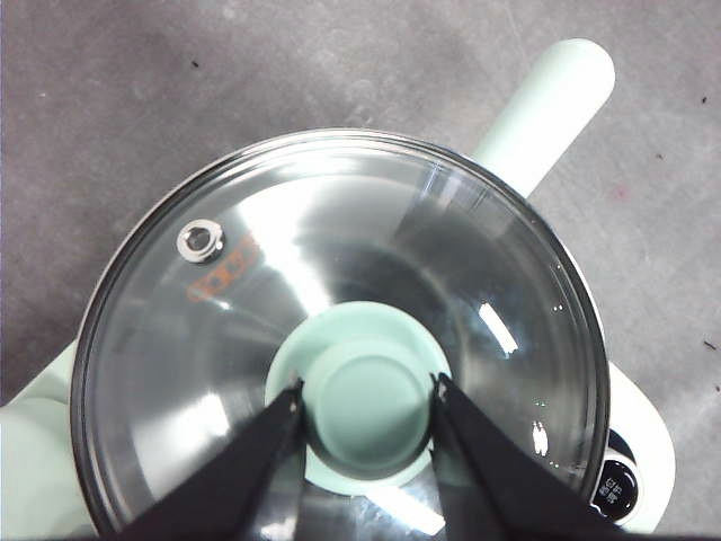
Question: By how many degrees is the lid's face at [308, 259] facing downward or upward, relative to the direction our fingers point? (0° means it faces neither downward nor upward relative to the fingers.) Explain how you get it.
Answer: Normal (right, down, forward): [0.12, 0.00, -0.99]
Fingers: [0.02, -0.35, 0.94]
Result: up by 20°

